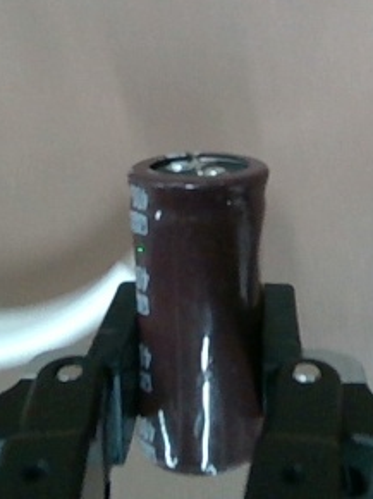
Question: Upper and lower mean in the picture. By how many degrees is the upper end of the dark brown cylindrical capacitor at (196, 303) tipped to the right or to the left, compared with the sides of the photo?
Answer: 1 degree to the right

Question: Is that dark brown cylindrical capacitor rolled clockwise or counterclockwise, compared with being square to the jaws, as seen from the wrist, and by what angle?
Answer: 3 degrees clockwise

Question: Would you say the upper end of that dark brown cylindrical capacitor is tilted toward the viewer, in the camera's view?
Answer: yes

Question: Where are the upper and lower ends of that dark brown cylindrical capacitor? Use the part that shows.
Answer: (199, 153) and (193, 473)

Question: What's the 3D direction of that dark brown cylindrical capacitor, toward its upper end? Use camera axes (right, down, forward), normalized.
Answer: x=0.01, y=-0.96, z=-0.29

